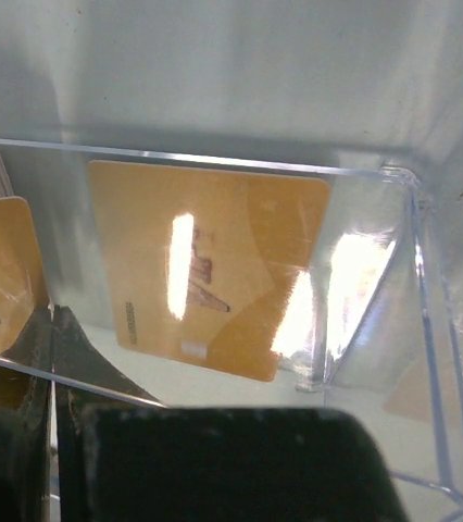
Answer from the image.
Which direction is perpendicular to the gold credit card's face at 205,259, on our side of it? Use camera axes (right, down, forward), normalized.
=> (-0.17, 0.73, -0.66)
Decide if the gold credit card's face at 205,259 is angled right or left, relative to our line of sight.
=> left
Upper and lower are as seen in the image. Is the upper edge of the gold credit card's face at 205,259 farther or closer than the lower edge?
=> closer
